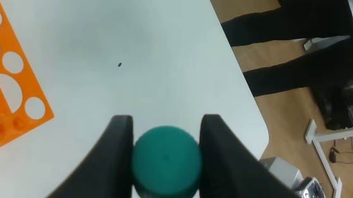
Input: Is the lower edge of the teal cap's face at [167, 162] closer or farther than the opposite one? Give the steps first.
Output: Normal (right, down, forward): [0.08, -0.57, -0.81]
Result: Closer.
